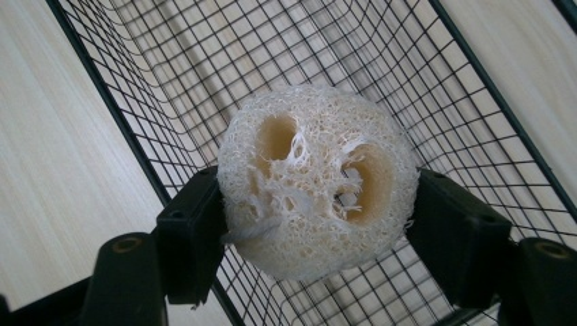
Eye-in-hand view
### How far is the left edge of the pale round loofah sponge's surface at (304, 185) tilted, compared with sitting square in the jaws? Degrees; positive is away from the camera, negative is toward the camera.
0

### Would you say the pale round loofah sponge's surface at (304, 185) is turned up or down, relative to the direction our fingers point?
Up

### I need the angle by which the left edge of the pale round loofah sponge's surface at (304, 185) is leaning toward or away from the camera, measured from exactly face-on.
4 degrees toward the camera

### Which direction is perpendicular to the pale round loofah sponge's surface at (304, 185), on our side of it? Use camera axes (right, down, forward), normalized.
x=0.01, y=-0.13, z=-0.99

